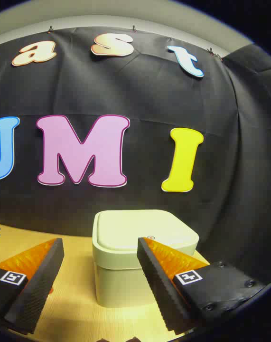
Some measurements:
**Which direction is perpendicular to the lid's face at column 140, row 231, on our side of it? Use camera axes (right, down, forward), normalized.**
(0.05, -0.99, -0.09)

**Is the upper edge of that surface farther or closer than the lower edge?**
Farther

